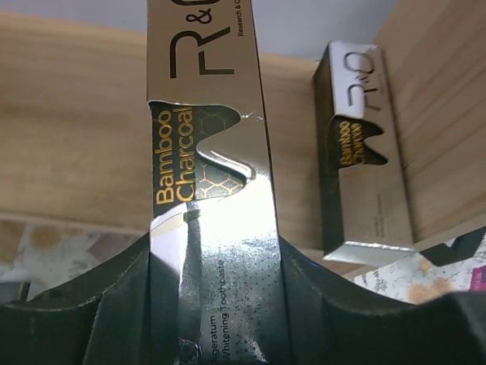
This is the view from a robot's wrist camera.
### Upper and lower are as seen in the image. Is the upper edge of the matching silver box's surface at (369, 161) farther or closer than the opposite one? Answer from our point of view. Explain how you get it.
Normal (right, down, forward): [0.13, -0.45, -0.88]
Result: Farther.

